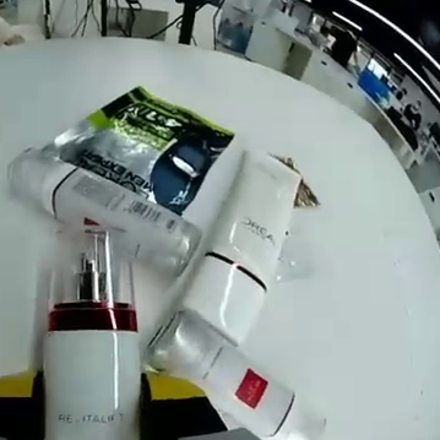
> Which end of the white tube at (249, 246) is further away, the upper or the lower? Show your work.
Ends: upper (275, 157); lower (210, 331)
Axis, lower to upper (right, down, forward): [0.32, -0.57, 0.75]
Result: upper
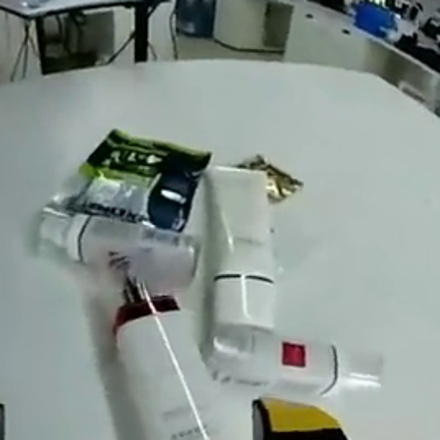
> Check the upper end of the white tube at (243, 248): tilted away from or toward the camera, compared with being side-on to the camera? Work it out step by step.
Ends: upper (236, 165); lower (246, 330)
Axis, lower to upper (right, down, forward): [0.00, -0.60, 0.80]
Result: away
